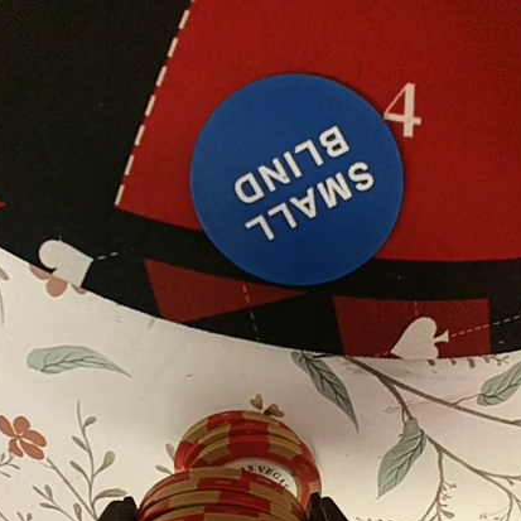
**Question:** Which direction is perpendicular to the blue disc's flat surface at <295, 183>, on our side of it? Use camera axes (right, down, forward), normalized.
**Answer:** [-0.01, 0.20, -0.98]

